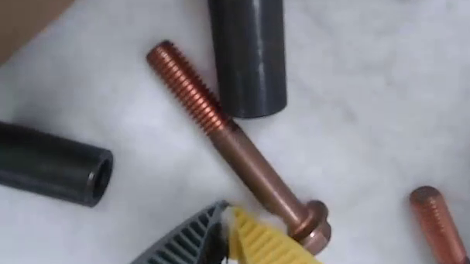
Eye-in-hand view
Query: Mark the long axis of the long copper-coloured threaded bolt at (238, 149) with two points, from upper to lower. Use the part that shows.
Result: (151, 50) and (324, 247)
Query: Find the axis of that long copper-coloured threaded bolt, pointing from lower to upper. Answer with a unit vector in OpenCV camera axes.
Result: x=-0.64, y=-0.75, z=-0.16
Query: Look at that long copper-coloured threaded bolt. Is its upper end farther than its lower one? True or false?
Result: False.
